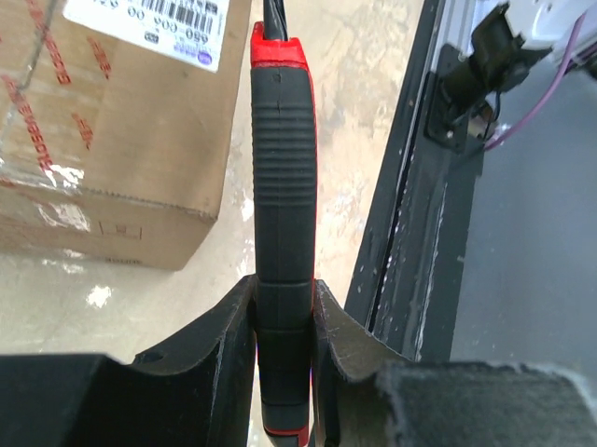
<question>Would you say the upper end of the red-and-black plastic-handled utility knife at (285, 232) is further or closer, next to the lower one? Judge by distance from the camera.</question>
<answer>closer</answer>
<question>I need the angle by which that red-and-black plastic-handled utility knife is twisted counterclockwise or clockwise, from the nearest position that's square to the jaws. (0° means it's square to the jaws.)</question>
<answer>0°</answer>
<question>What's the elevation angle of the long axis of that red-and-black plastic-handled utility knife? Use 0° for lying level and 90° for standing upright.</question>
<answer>33°</answer>
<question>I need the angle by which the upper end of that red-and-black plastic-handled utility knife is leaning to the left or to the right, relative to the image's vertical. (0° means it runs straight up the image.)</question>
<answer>0°</answer>
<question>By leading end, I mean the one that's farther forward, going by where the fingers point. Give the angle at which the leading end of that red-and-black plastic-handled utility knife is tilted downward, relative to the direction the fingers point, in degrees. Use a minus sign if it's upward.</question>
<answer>-61</answer>
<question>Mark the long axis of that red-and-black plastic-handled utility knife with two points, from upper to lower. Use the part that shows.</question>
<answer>(285, 23) and (286, 446)</answer>
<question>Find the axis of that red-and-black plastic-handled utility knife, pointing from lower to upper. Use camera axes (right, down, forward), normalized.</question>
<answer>x=0.01, y=-0.95, z=-0.33</answer>
